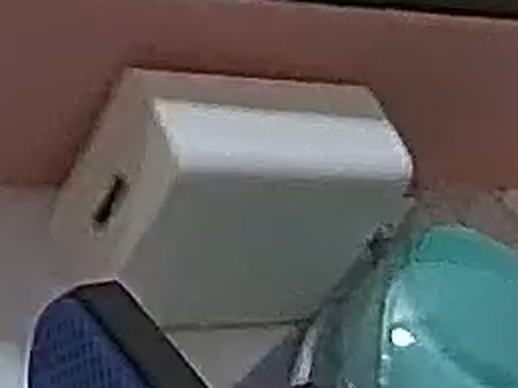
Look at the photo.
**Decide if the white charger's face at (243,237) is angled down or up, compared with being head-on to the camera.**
Down

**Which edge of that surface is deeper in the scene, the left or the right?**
The right edge

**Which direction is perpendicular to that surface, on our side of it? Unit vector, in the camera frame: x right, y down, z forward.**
[0.38, 0.71, -0.59]

